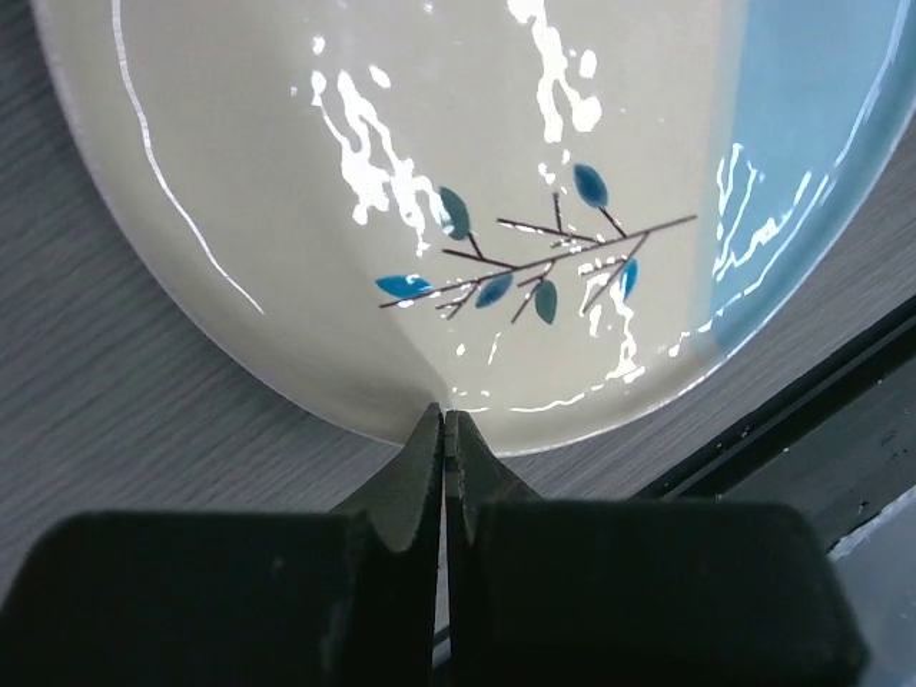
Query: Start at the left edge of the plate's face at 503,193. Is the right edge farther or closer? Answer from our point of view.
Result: farther
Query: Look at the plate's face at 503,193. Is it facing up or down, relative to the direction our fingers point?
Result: up
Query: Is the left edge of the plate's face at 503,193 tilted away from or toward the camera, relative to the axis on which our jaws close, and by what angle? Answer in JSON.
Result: {"direction": "toward", "degrees": 20}
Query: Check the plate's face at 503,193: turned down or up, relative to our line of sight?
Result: down
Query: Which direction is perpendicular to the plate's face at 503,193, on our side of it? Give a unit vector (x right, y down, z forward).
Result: x=0.35, y=0.42, z=-0.84
